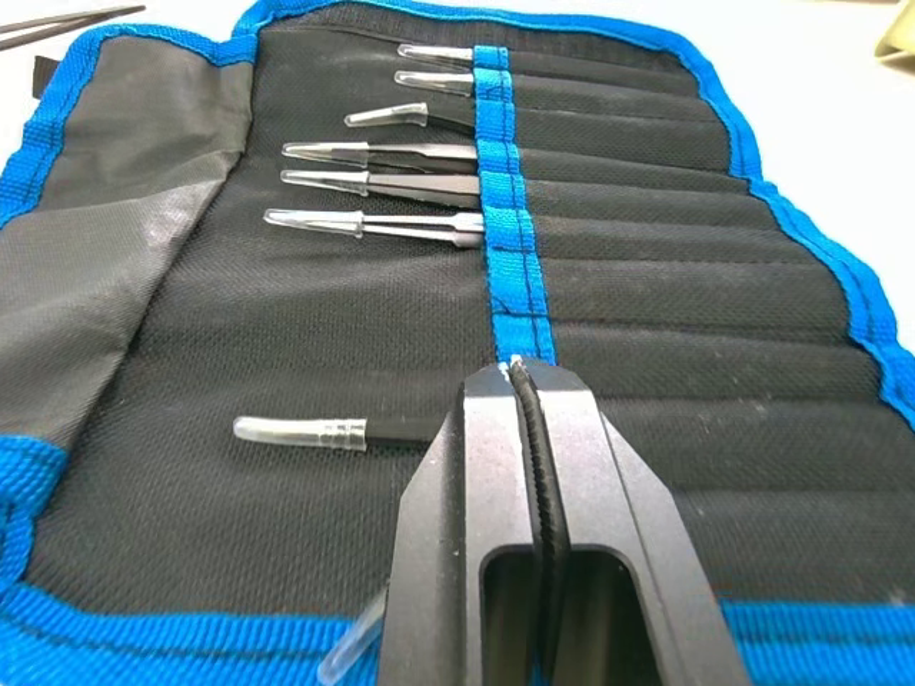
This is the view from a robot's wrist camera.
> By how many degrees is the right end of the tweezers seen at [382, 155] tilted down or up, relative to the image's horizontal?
3 degrees down
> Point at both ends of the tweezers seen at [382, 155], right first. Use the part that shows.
[477, 160] and [283, 150]
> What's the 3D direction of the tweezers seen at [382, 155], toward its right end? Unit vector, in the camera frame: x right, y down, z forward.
[1.00, 0.05, 0.01]
